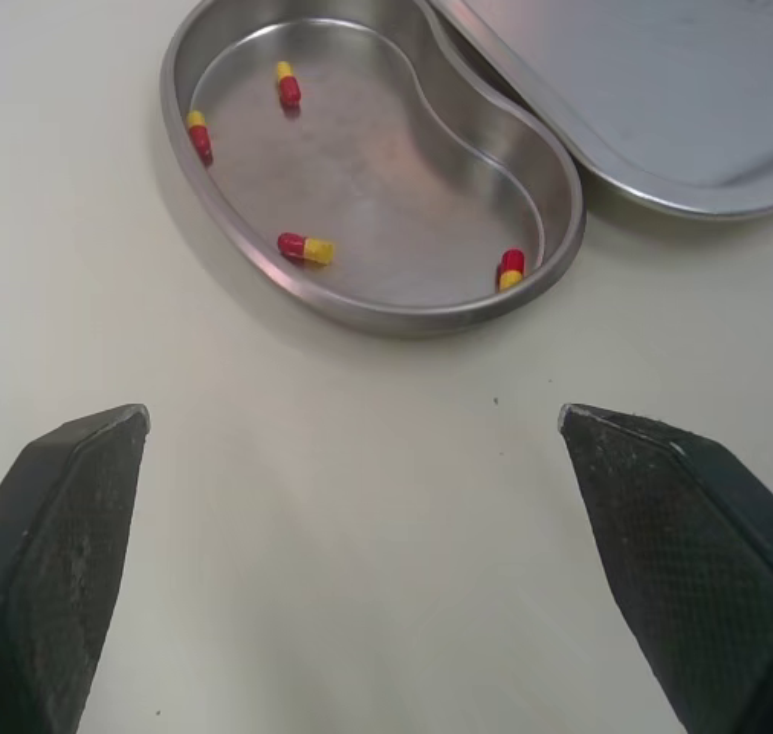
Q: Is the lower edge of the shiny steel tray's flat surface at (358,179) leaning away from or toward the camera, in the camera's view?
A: toward the camera
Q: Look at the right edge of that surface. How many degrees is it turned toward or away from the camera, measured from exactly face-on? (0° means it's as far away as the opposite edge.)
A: 2 deg away from the camera
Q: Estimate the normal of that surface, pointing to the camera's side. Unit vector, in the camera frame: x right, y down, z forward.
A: x=0.08, y=-0.41, z=-0.91
